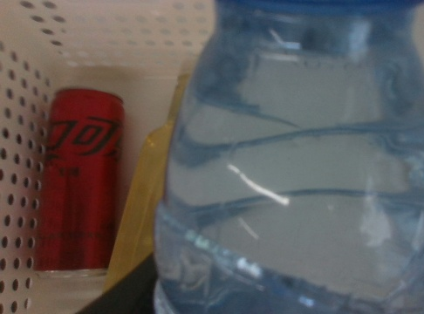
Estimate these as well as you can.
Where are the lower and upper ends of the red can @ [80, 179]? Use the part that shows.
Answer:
[74, 272] and [86, 89]
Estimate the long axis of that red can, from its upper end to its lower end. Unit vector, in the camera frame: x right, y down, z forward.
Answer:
x=0.01, y=0.97, z=-0.23
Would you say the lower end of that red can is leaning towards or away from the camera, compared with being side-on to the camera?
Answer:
towards
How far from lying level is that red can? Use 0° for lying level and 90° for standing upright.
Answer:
3 degrees
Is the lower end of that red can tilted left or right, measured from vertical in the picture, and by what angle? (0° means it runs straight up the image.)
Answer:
4 degrees left
